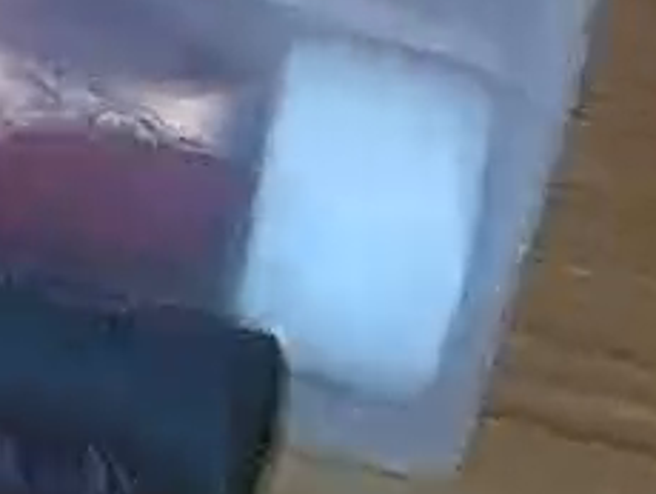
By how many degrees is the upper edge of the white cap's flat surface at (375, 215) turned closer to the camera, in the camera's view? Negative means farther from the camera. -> 33
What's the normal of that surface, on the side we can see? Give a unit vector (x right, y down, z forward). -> (-0.10, 0.56, -0.82)
